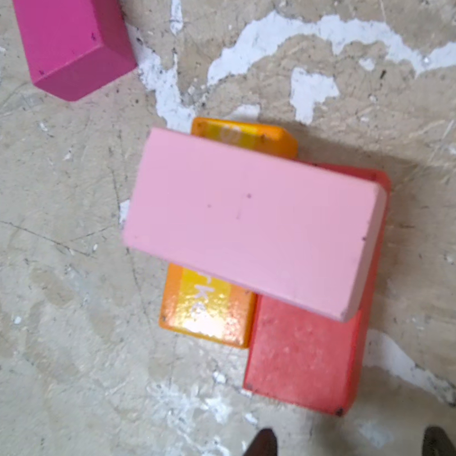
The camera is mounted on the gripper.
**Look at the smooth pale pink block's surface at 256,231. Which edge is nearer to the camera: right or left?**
right

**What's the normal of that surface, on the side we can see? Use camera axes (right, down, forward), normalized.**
x=-0.48, y=-0.07, z=-0.87

